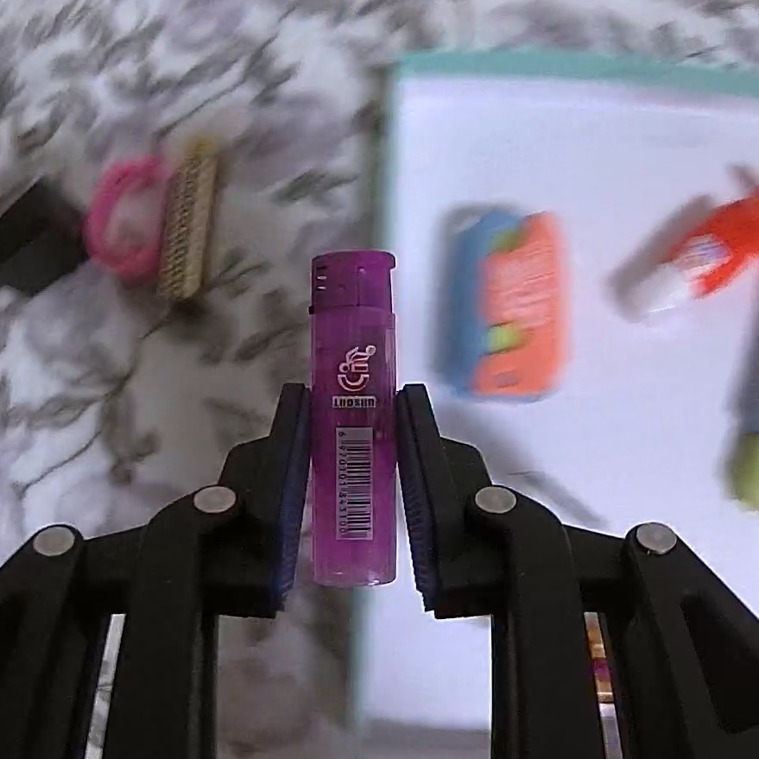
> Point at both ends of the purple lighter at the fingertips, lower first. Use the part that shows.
(353,585) and (350,251)
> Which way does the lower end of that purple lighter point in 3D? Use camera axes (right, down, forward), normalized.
x=0.02, y=1.00, z=0.01
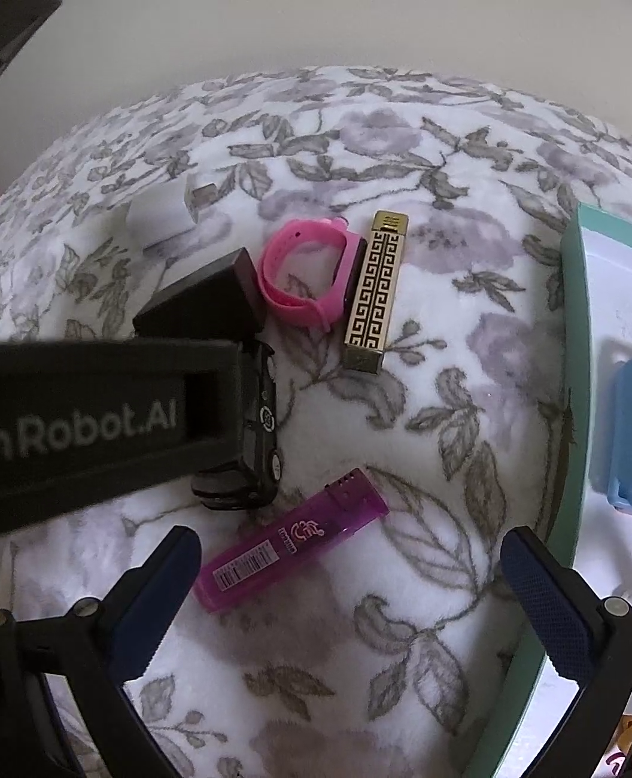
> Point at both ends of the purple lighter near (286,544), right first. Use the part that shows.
(373,486) and (198,599)
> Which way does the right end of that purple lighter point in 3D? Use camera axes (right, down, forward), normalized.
x=0.83, y=-0.55, z=0.08
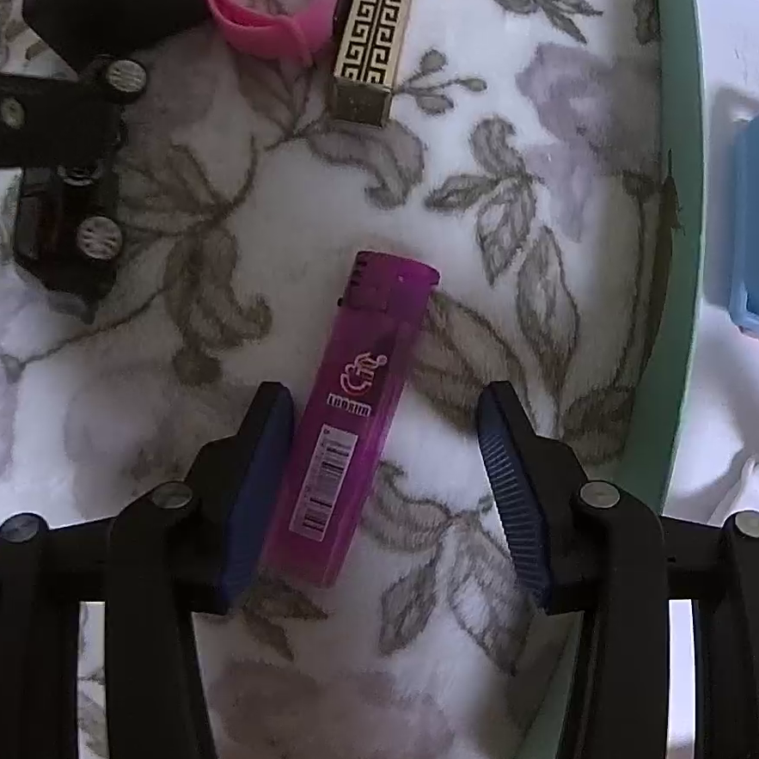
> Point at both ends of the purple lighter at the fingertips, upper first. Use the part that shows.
(401,256) and (295,578)
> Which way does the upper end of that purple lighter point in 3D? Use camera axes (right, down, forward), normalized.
x=0.30, y=-0.95, z=0.11
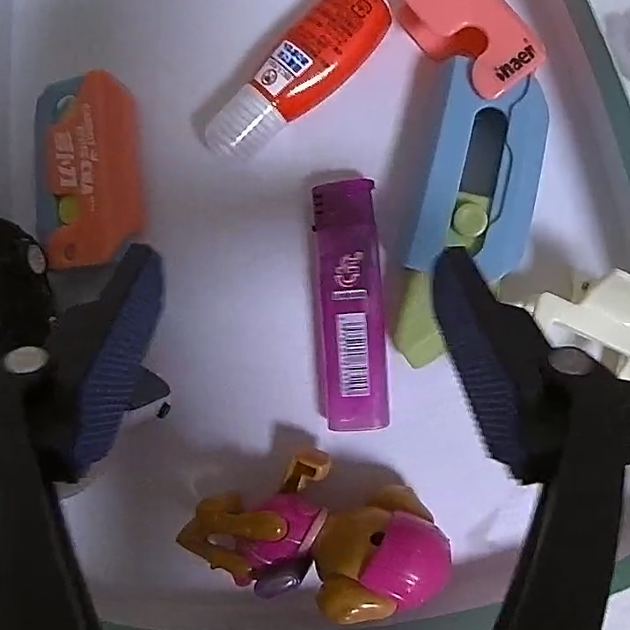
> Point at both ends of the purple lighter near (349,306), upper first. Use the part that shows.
(340,180) and (357,430)
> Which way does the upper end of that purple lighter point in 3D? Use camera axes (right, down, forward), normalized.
x=-0.06, y=-1.00, z=-0.03
